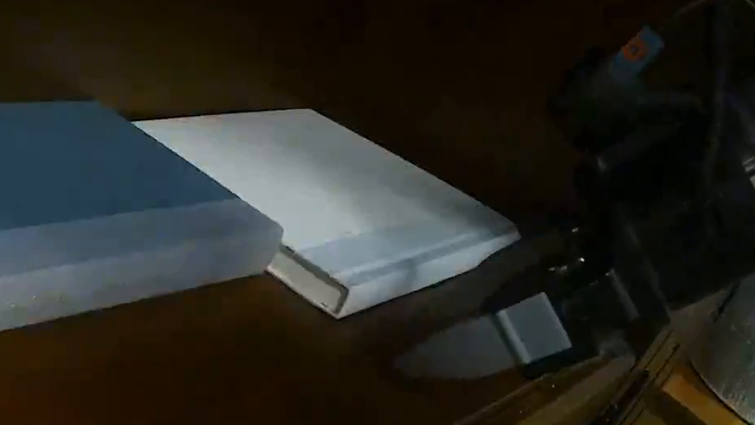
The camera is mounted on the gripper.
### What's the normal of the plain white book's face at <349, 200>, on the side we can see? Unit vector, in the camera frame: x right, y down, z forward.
x=0.41, y=-0.85, z=-0.33

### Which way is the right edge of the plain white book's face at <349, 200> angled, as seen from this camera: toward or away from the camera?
Away.

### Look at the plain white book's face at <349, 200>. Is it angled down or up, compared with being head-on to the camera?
Up.

